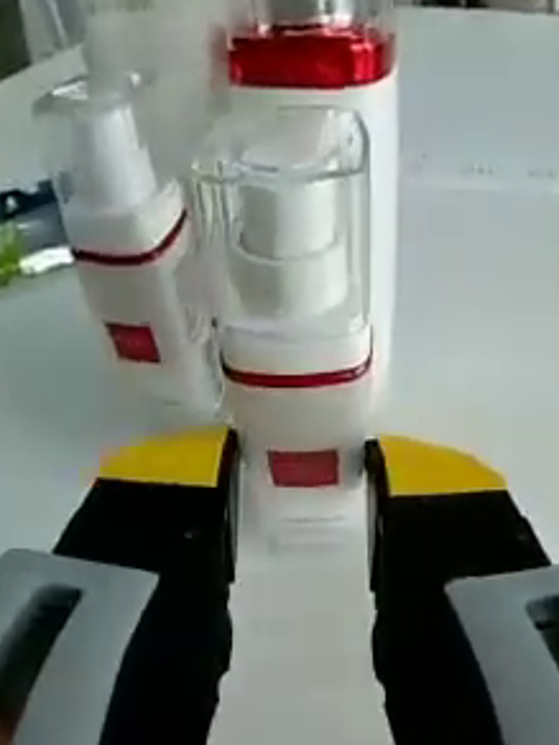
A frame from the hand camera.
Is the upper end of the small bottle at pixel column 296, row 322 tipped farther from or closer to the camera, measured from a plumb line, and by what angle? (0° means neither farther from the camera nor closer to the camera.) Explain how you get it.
Ends: upper column 288, row 107; lower column 304, row 536
Axis, lower to upper (right, down, forward): (-0.04, -0.78, -0.63)
Up: (-0.09, -0.66, -0.74)
Result: farther from the camera by 9 degrees
